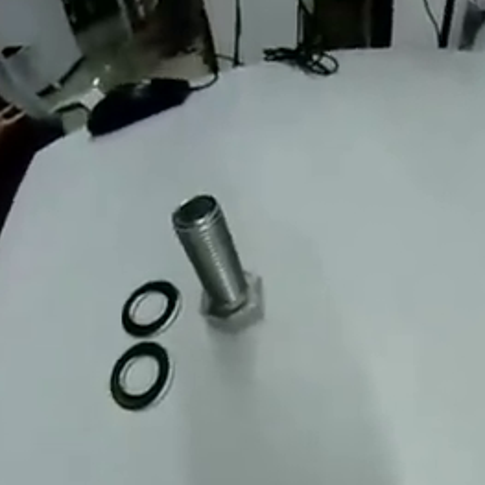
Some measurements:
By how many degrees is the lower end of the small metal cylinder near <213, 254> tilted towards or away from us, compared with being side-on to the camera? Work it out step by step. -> Ends: lower <239, 309>; upper <189, 199>
Axis, upper to lower (right, down, forward): (0.25, 0.69, 0.68)
Result: away by 44 degrees
